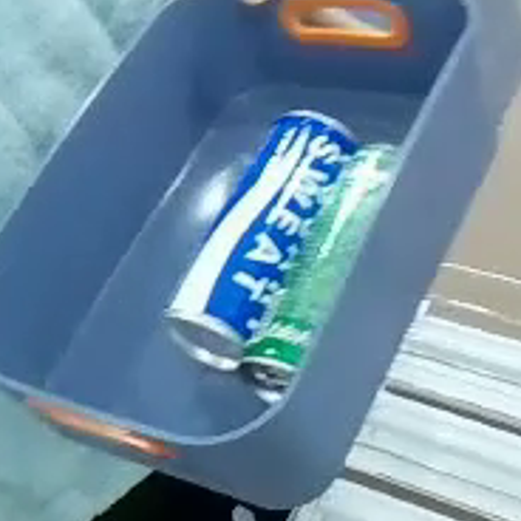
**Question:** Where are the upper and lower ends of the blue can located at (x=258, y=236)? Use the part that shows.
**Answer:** (x=324, y=115) and (x=194, y=358)

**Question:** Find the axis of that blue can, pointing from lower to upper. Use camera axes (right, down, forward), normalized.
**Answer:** x=0.40, y=-0.80, z=0.45

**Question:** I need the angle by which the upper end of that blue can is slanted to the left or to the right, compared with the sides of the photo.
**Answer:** to the right by 28 deg

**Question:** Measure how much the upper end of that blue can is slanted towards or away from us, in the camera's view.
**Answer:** away from us by 28 deg

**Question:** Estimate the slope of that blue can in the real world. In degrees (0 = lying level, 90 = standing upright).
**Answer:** 0 deg

